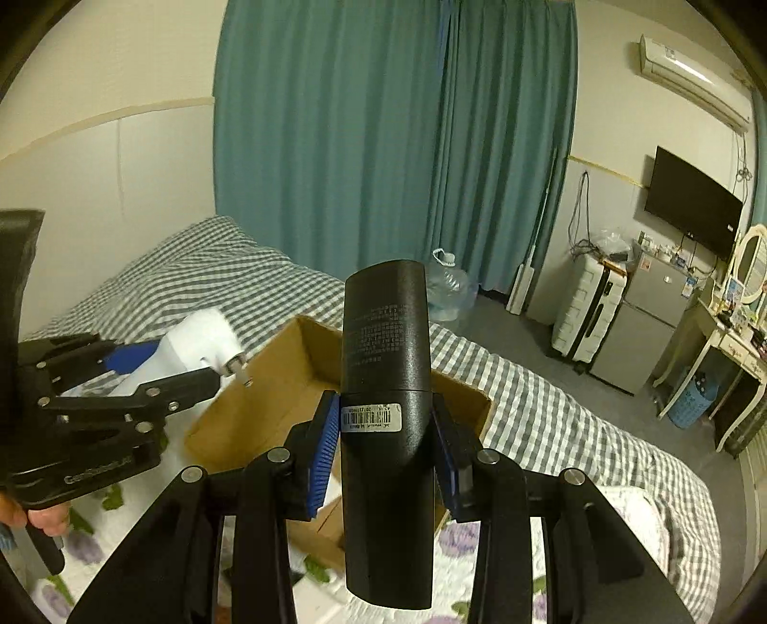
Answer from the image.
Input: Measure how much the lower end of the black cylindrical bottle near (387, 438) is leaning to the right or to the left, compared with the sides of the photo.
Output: right by 1 deg
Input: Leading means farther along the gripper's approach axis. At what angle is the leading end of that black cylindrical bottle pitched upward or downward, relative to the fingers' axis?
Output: up by 54 deg
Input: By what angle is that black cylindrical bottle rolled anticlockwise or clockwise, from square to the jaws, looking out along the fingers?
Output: anticlockwise by 1 deg
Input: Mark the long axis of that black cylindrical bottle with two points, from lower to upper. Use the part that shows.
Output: (389, 610) and (384, 260)
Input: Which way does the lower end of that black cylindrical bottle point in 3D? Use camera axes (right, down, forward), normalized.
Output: (0.01, 0.92, -0.39)
